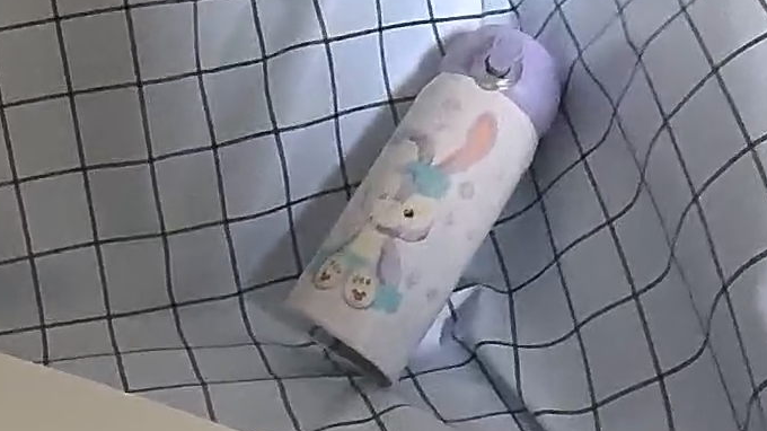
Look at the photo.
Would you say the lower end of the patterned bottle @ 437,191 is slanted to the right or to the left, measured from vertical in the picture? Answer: To the left.
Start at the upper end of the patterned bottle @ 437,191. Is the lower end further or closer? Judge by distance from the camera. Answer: Closer.
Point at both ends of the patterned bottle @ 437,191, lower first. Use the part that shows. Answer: 344,349 and 526,35
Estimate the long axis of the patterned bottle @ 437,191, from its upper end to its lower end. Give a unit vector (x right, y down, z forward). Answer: (-0.49, 0.82, -0.30)
